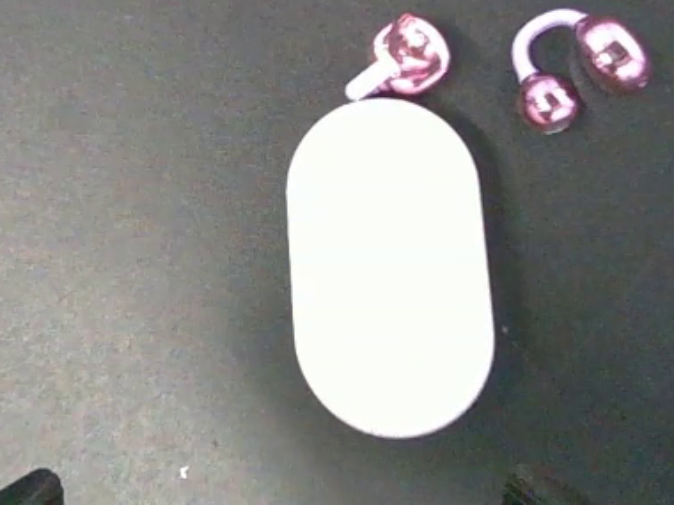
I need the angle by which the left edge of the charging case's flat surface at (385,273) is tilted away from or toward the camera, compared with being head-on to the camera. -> 6° toward the camera
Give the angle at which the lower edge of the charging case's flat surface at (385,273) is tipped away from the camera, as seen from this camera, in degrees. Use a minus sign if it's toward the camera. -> 0
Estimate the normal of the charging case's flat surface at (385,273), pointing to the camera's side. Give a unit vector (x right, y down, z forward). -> (0.05, -0.02, -1.00)
